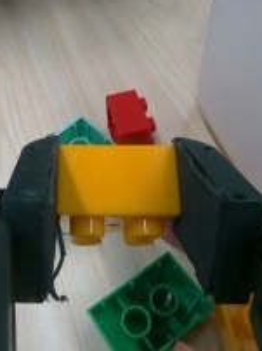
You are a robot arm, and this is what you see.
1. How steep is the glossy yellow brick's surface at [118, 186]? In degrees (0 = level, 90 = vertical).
16 degrees
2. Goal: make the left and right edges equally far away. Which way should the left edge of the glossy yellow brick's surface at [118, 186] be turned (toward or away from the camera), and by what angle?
turn it away from the camera by 4 degrees
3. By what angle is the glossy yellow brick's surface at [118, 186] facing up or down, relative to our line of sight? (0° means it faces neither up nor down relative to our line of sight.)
up by 13 degrees
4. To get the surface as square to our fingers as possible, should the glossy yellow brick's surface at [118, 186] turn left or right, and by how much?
turn it right by 3 degrees
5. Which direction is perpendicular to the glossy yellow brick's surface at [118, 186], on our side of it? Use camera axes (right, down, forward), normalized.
x=0.09, y=-0.24, z=-0.96
